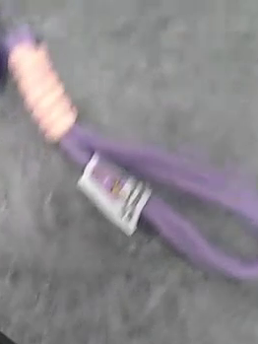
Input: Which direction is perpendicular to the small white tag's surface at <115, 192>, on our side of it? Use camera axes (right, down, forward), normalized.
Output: x=0.40, y=-0.38, z=-0.83
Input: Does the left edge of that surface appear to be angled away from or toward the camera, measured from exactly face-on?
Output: toward
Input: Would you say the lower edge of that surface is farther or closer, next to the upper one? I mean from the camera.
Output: closer
